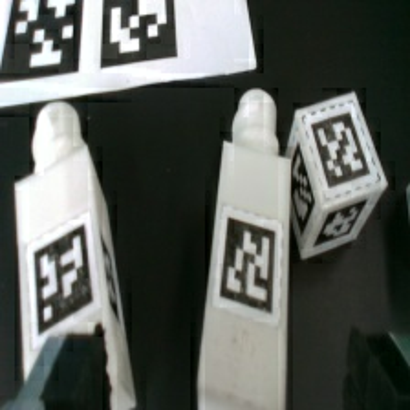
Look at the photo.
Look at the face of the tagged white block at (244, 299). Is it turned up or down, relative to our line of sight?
Up
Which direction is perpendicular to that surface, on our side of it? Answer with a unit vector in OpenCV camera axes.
x=-0.02, y=-0.52, z=-0.86
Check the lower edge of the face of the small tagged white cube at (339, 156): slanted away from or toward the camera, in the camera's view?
Toward
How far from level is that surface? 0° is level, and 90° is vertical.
1 degree
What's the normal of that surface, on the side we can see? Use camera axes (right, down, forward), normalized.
x=0.02, y=-0.48, z=-0.88
